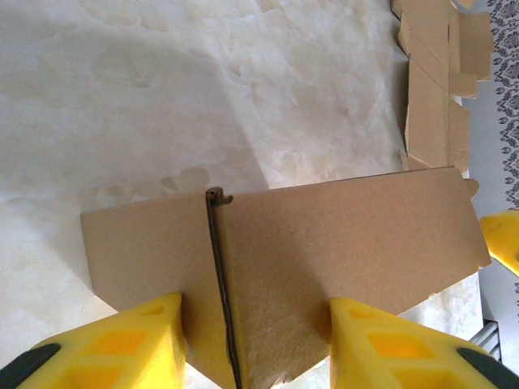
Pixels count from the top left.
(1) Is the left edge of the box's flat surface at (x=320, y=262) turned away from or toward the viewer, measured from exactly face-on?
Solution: Toward.
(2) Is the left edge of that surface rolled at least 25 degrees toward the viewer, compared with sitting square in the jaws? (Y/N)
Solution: Y
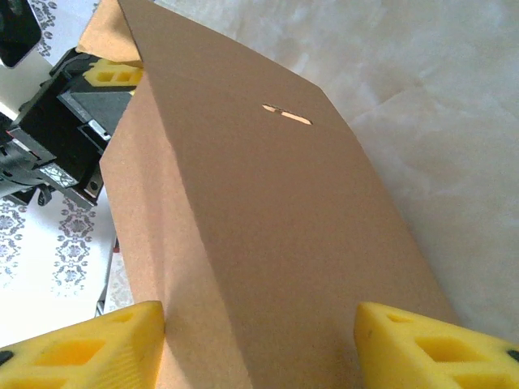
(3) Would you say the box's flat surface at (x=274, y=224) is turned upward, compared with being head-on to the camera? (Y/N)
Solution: Y
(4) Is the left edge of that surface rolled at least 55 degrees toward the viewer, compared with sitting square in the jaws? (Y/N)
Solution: N
